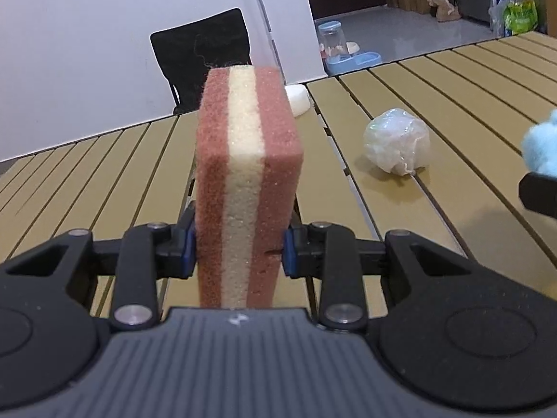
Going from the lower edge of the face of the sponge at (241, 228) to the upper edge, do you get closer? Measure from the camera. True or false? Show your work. Normal (right, down, forward): (0.10, 0.66, -0.74)
Result: True
